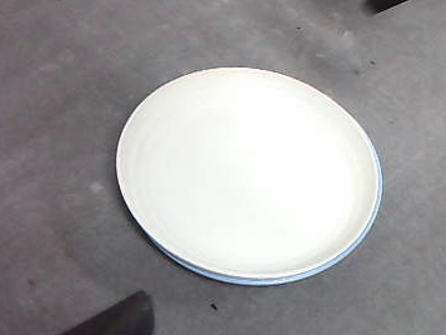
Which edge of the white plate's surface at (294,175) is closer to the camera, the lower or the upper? lower
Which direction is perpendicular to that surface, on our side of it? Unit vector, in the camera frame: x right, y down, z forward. [-0.04, -0.53, -0.85]
